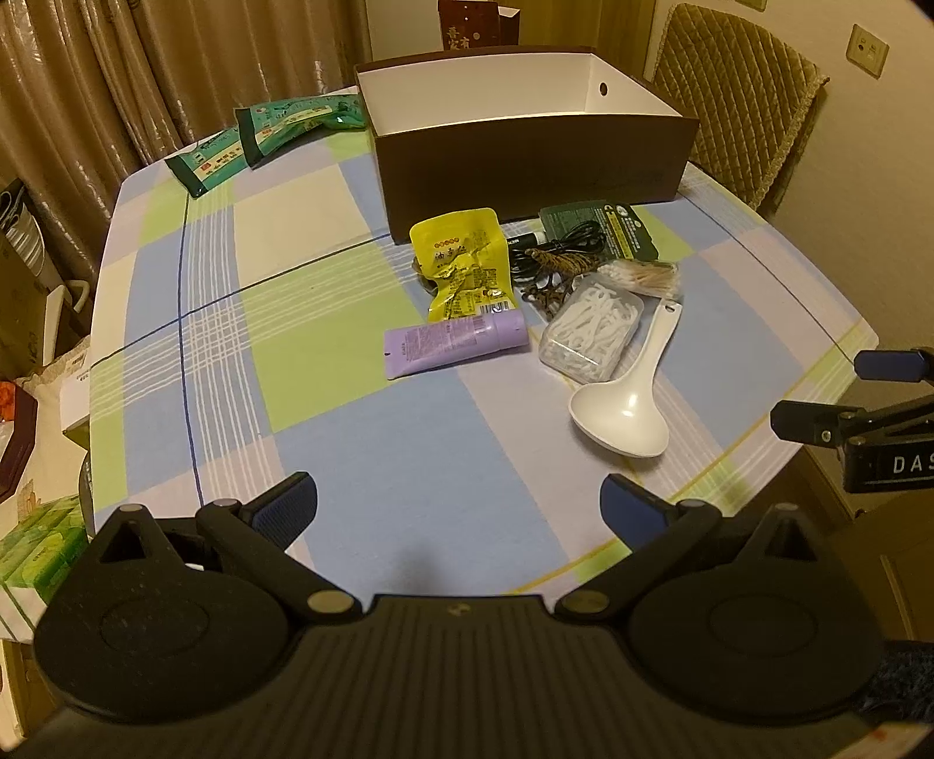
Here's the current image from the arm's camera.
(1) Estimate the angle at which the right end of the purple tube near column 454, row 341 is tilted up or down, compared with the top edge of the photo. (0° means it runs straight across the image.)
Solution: up by 13°
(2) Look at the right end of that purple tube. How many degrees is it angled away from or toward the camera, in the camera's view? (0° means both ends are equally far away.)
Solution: toward by 8°
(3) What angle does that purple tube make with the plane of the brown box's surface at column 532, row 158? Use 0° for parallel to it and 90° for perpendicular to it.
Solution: 8°
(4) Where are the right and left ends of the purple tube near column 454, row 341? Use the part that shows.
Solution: column 525, row 325 and column 382, row 358
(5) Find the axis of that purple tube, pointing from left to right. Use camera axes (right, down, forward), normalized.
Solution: x=0.97, y=-0.21, z=-0.12
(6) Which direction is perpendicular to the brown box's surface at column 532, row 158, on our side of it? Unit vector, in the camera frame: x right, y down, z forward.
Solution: x=0.26, y=0.84, z=-0.48
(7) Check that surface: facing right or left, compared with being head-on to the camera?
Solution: right
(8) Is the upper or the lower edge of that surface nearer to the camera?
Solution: upper
